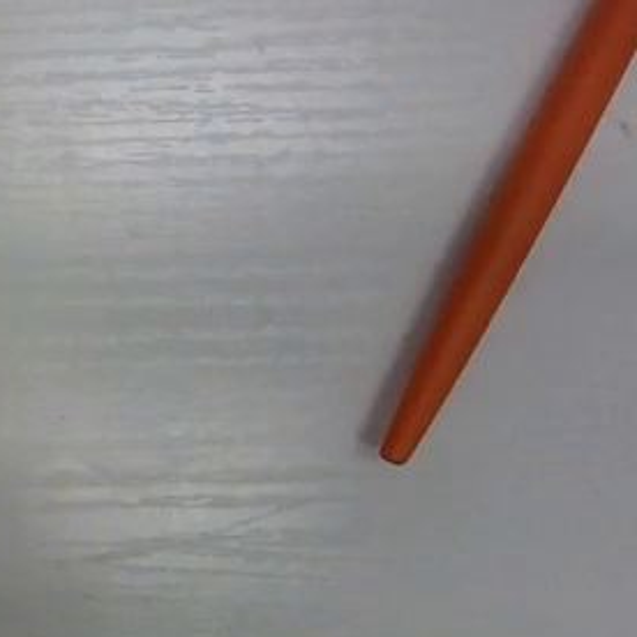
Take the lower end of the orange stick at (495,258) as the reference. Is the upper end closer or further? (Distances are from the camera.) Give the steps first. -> Ends: upper (631,0); lower (392,462)
Axis, lower to upper (right, down, forward): [0.37, -0.92, 0.11]
Result: further
